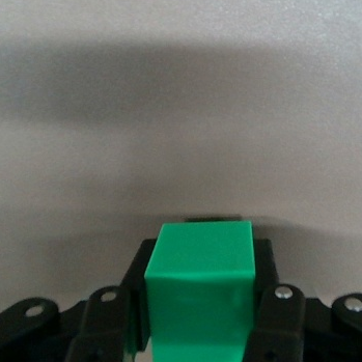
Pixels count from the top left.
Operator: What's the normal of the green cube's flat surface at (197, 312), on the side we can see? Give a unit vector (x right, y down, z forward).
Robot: [-0.13, 0.34, -0.93]
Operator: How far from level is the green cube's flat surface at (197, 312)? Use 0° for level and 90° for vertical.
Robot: 0 deg
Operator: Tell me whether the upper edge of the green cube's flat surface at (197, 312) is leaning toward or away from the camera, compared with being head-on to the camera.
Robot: toward the camera
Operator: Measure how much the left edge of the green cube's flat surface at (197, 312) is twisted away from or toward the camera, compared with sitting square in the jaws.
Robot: 1 deg away from the camera
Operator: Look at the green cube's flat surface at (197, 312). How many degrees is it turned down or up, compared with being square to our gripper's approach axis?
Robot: 4 deg down
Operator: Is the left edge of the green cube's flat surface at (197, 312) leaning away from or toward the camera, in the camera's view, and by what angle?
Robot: 6 deg away from the camera
